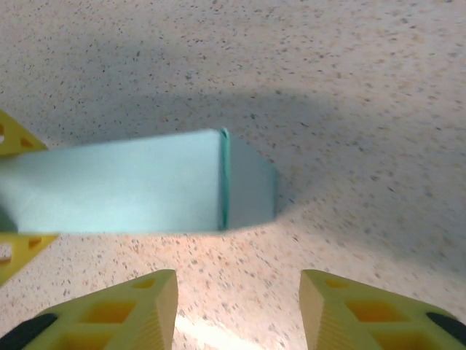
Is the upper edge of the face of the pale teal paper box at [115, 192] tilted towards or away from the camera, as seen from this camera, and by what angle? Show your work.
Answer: Normal (right, down, forward): x=-0.27, y=-0.11, z=-0.96
Result: Away from the camera by 4 deg
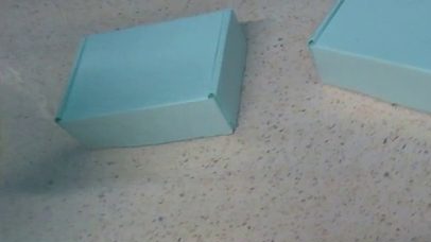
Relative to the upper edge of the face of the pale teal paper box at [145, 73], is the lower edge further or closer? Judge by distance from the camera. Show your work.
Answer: Normal (right, down, forward): x=-0.42, y=-0.61, z=-0.67
Result: Closer
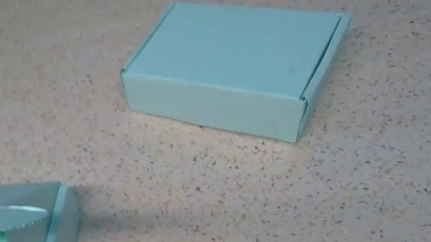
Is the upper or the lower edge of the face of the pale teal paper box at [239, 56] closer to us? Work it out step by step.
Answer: Normal (right, down, forward): x=-0.04, y=-0.73, z=-0.68
Result: The lower edge
